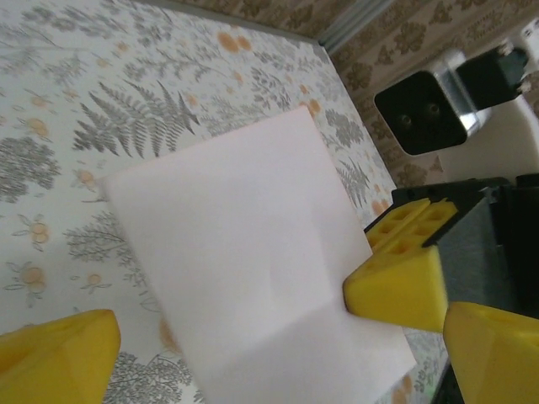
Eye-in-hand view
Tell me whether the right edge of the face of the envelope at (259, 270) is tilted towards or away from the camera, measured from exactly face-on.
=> away
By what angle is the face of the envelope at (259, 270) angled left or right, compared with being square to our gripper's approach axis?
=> 28° right
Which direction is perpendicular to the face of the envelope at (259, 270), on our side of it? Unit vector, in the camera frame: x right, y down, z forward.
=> x=0.39, y=-0.10, z=-0.91
